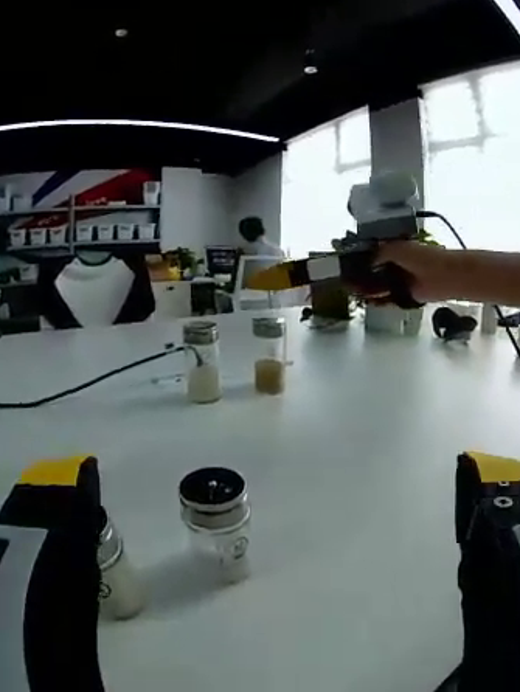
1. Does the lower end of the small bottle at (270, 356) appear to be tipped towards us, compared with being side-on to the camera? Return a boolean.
false
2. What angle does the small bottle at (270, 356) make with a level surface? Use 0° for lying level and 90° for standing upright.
89°
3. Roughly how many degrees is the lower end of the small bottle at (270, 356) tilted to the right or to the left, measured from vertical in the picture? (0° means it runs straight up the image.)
1° to the left
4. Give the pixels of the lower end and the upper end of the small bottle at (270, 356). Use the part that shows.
(269, 393) and (270, 318)
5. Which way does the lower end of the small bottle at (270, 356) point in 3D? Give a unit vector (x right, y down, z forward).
[-0.01, 0.96, 0.28]
